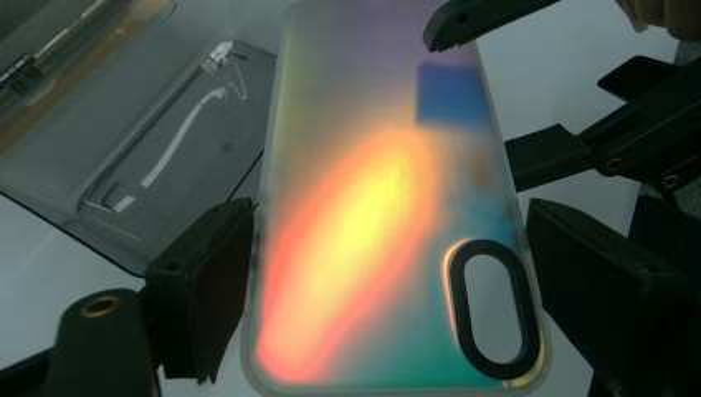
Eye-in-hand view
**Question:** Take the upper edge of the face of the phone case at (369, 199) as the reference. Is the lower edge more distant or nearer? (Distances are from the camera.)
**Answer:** nearer

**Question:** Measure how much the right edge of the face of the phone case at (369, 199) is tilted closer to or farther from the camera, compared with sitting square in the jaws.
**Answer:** 3 degrees closer

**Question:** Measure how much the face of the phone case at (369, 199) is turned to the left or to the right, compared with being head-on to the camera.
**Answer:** 0 degrees

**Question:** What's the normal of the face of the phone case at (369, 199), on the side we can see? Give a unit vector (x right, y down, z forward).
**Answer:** (-0.05, -0.49, -0.87)

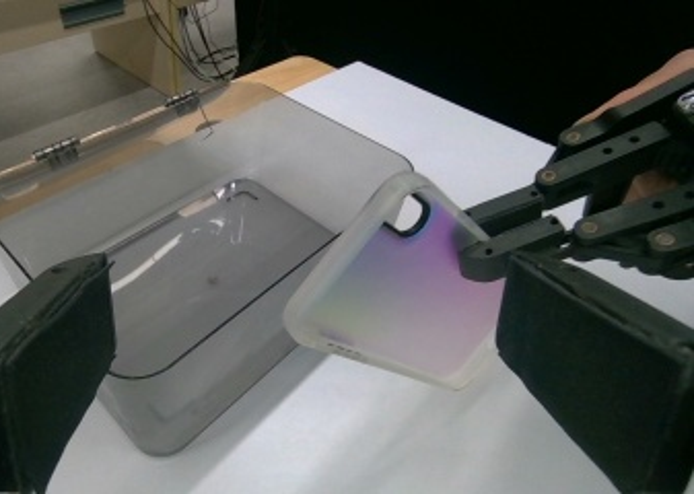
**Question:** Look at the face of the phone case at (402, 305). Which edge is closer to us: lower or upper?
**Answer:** upper

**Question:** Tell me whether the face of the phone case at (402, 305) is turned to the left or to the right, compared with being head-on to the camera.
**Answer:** right

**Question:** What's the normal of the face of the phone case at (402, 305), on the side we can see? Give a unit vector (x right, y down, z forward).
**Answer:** (0.52, 0.52, -0.68)

